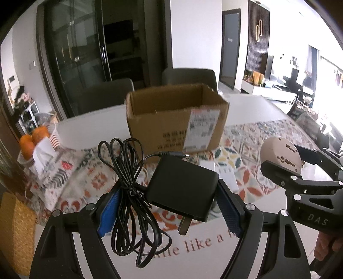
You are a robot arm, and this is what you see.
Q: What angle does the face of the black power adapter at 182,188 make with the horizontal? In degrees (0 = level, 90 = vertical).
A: 18°
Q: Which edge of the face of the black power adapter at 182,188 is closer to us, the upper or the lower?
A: the lower edge
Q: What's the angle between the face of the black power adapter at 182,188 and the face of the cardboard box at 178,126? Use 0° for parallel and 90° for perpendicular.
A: 73°
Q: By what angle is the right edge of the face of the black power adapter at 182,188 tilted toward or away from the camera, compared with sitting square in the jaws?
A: 2° away from the camera
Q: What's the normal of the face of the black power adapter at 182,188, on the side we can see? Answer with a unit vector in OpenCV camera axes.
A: x=0.06, y=-0.51, z=-0.86
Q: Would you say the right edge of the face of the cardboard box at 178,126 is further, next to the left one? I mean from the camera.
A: yes
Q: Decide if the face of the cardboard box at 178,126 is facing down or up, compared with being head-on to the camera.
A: down
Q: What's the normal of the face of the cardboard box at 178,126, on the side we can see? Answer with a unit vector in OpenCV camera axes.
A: x=0.23, y=0.66, z=-0.72
